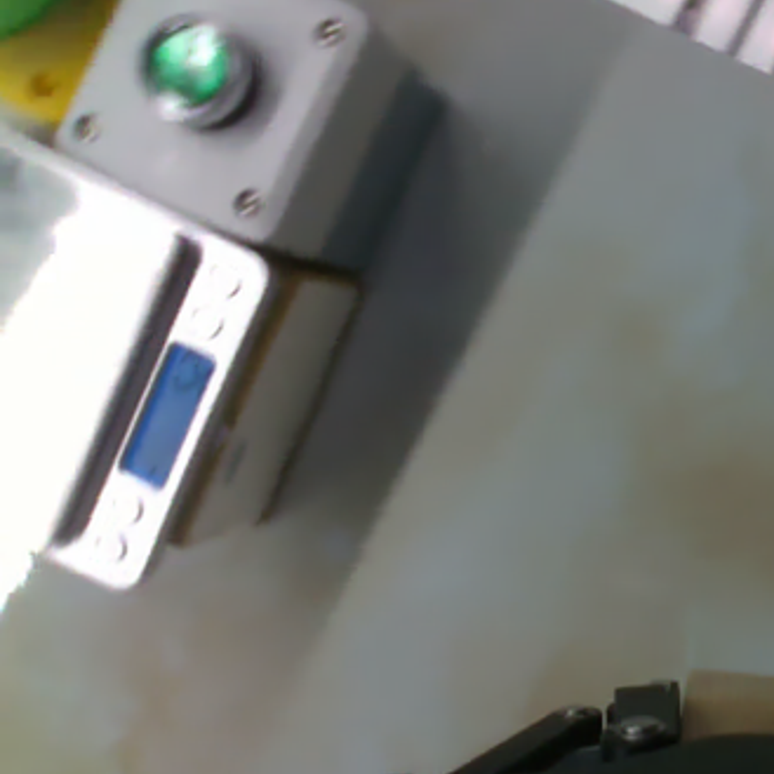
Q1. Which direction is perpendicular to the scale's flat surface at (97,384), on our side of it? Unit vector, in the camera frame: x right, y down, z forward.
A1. (-0.19, 0.09, -0.98)

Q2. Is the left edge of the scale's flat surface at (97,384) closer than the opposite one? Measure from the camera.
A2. Nope

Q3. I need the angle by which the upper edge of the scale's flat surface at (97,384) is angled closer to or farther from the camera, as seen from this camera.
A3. Closer by 6 deg

